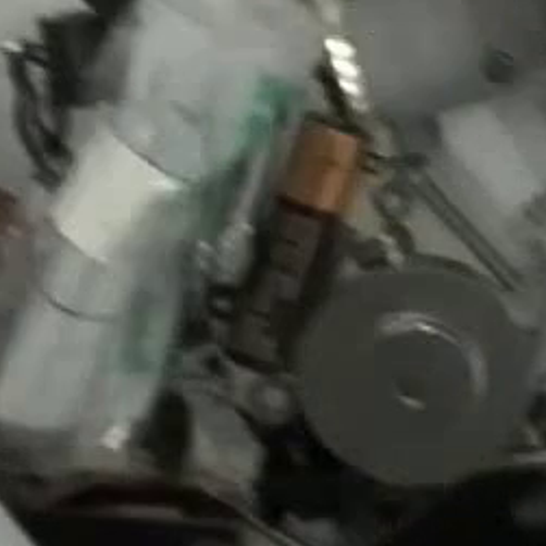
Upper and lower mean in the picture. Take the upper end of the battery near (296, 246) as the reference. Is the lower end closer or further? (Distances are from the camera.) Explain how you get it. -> Ends: lower (248, 366); upper (344, 125)
Axis, upper to lower (right, down, forward): (-0.34, 0.87, 0.37)
Result: further
